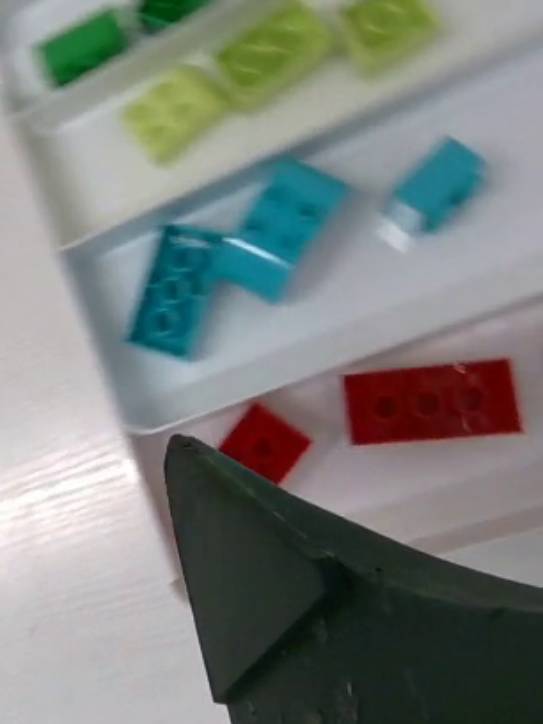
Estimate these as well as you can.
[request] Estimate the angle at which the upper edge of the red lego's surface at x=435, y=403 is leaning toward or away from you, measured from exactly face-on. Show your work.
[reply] Normal (right, down, forward): (-0.04, -0.06, -1.00)
Result: 1 deg away.
